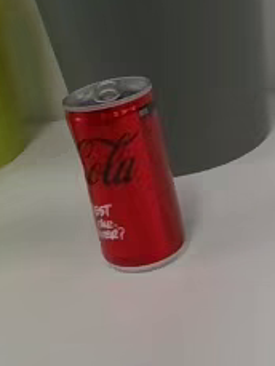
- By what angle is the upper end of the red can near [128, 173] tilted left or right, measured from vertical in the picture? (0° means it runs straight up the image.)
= Left by 15°
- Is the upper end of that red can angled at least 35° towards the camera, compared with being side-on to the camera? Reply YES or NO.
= NO
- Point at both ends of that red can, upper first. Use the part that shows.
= [104, 81] and [153, 267]
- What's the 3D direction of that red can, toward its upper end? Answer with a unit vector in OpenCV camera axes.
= x=-0.23, y=-0.88, z=-0.42
